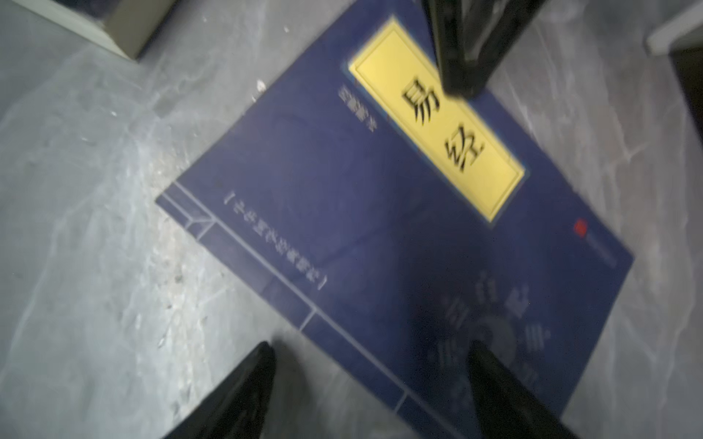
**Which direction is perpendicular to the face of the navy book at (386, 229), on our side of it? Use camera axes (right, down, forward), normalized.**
x=0.17, y=-0.12, z=-0.98

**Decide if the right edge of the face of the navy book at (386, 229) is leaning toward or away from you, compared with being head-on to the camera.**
away

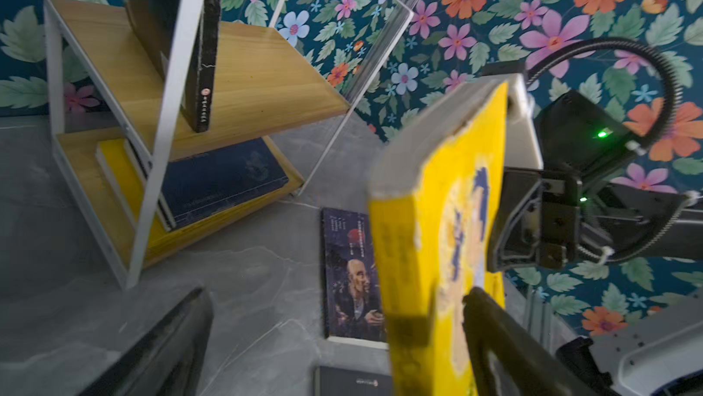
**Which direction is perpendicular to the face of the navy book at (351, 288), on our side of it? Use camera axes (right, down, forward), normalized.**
x=0.47, y=-0.61, z=-0.63

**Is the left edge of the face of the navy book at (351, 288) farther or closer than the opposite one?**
closer

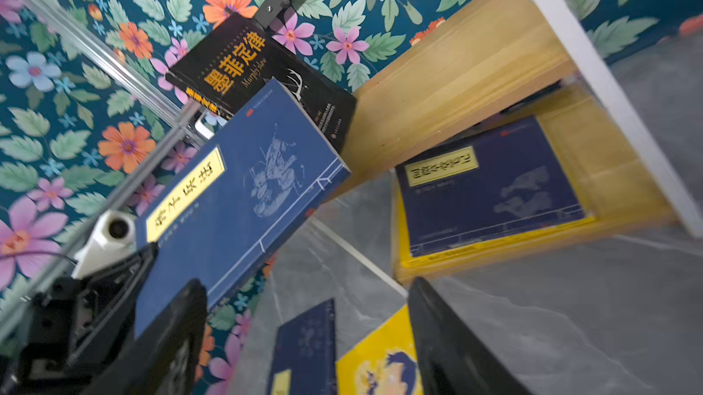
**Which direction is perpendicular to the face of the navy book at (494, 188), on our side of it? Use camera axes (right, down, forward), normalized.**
x=-0.65, y=-0.43, z=-0.62

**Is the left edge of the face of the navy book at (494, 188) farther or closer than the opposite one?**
farther

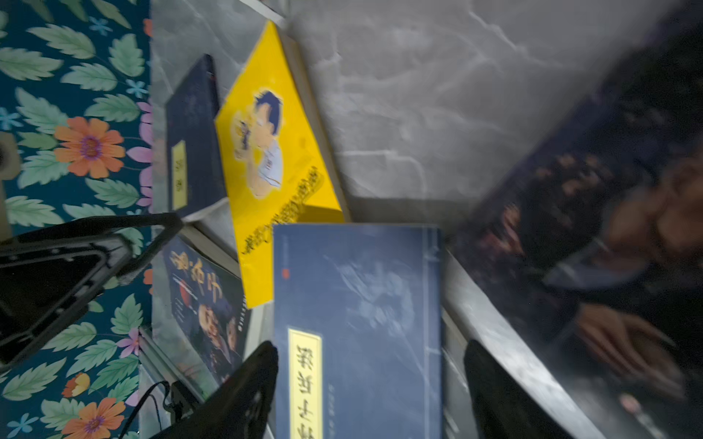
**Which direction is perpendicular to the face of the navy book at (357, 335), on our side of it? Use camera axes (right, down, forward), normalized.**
x=-0.52, y=0.03, z=-0.85

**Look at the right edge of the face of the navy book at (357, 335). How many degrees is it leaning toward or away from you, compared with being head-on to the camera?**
32 degrees toward

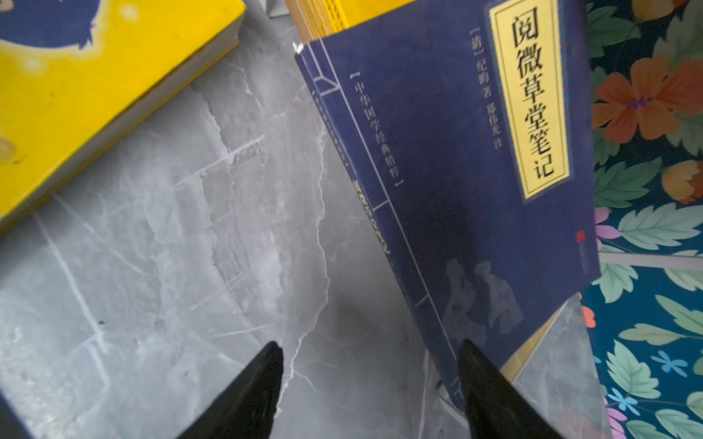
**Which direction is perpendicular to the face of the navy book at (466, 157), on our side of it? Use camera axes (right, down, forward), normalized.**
x=0.27, y=0.16, z=-0.95

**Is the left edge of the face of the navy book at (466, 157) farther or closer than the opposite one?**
closer

